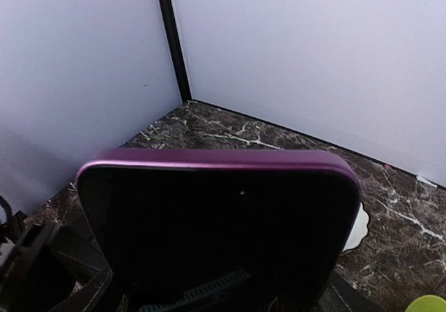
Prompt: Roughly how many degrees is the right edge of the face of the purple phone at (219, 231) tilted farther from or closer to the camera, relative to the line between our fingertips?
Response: Closer to the camera by 4°.

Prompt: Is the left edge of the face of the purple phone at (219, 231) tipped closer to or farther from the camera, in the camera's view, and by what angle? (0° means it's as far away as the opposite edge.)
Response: Farther from the camera by 5°.

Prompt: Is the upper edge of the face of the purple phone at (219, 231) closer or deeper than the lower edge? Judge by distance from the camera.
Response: Closer.

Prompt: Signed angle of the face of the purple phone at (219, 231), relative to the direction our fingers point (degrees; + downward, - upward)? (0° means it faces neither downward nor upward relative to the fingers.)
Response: -4

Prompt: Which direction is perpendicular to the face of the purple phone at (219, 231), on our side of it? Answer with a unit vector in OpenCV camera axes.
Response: (-0.06, 0.40, -0.91)

